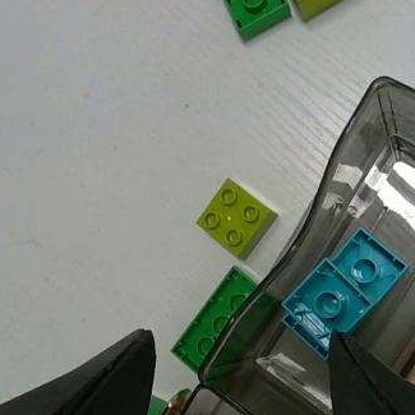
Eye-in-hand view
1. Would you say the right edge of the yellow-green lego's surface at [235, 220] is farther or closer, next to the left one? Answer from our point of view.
closer
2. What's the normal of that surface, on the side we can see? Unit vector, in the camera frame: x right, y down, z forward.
[-0.34, -0.13, -0.93]
